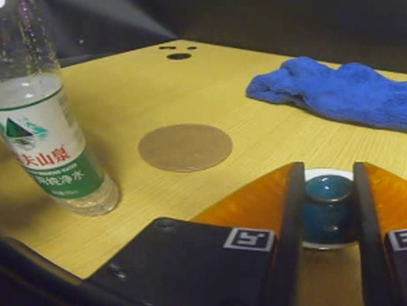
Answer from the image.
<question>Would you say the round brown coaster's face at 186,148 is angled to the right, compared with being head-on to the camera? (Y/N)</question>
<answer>N</answer>
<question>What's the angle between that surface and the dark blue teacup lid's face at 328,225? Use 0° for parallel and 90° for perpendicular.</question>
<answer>41 degrees.</answer>
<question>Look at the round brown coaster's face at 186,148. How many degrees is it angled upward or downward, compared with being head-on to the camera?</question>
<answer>Upward by 54 degrees.</answer>
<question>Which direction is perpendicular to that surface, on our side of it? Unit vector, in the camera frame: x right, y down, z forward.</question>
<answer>x=-0.13, y=-0.79, z=-0.60</answer>
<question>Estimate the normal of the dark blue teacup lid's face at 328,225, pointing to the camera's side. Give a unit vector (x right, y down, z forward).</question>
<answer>x=-0.42, y=-0.22, z=-0.88</answer>
